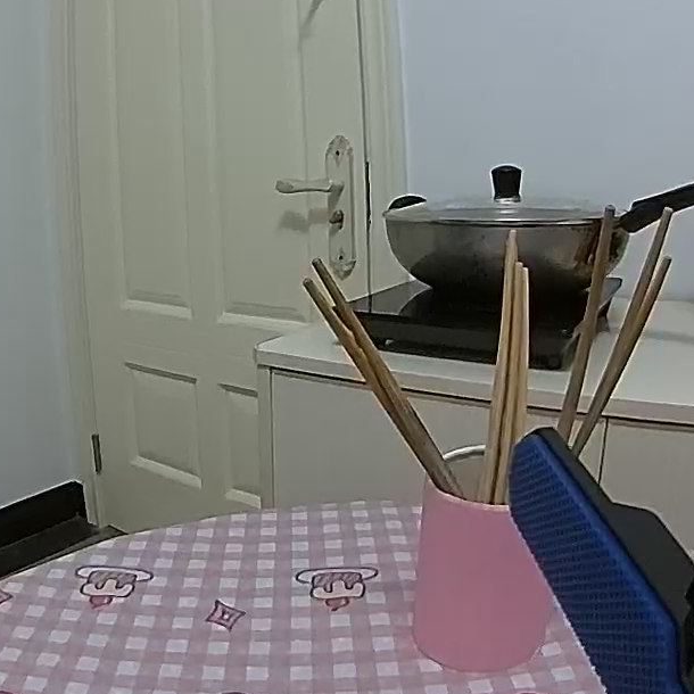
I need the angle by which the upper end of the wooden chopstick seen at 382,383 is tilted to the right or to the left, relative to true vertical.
Left by 30 deg.
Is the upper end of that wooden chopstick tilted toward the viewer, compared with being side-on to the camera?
Yes.
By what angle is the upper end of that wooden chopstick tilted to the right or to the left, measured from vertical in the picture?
Left by 32 deg.
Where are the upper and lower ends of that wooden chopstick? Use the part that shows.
308,266 and 456,499
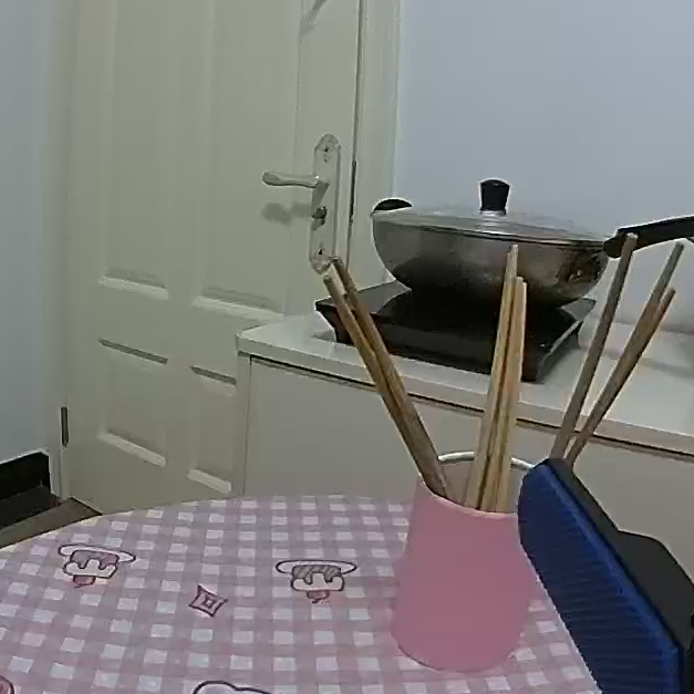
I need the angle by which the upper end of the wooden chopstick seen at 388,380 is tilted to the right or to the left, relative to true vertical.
Left by 30 deg.
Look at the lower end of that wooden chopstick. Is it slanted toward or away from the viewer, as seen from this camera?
Away.
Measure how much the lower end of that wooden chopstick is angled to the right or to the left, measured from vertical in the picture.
Right by 26 deg.
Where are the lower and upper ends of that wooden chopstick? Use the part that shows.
444,498 and 329,263
